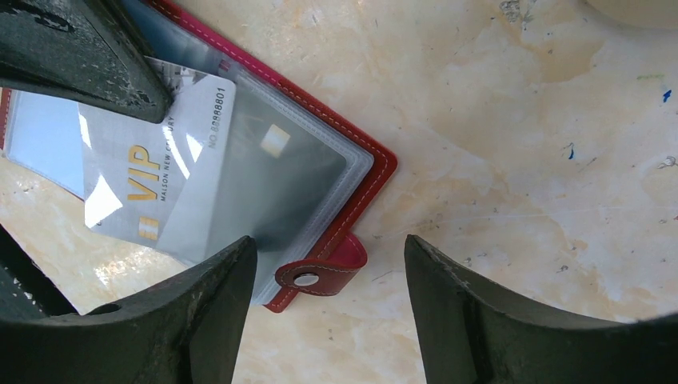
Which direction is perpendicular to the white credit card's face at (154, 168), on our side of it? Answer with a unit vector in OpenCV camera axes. (-0.02, 0.47, -0.88)
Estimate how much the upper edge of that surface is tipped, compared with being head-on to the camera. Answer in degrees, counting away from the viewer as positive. -28
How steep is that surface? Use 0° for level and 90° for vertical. 8°
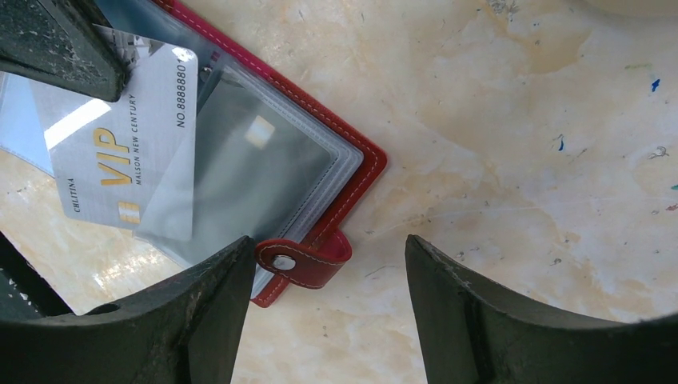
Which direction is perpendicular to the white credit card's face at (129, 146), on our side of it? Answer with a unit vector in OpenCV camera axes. (-0.02, 0.59, -0.81)
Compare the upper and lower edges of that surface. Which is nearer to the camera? Upper
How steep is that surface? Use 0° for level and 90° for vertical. 14°
